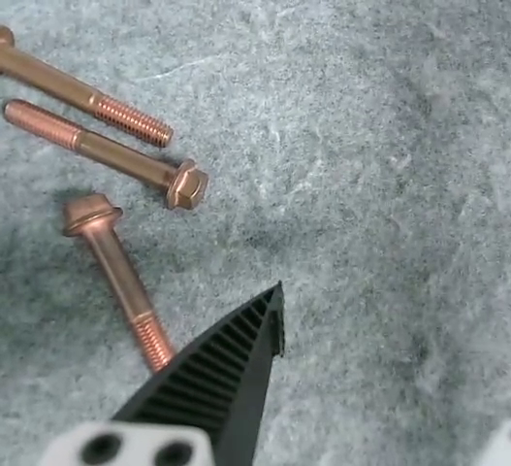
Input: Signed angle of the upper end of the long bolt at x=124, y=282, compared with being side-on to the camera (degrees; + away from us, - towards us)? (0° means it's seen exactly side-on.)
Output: 3
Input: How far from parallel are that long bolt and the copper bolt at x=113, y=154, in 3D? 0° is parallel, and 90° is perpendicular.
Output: 39°
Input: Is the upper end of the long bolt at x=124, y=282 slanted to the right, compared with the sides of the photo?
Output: no
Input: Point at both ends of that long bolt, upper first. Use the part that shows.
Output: x=80, y=197 and x=167, y=365
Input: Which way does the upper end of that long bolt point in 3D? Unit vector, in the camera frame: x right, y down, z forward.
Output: x=-0.45, y=-0.89, z=0.03
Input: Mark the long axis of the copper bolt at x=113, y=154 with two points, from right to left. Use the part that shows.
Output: x=203, y=195 and x=5, y=106
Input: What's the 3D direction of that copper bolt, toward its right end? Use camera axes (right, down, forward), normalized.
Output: x=0.91, y=0.41, z=-0.09
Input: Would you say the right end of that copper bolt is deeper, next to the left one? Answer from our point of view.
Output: no
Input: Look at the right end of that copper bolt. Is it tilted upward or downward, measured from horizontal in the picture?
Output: down
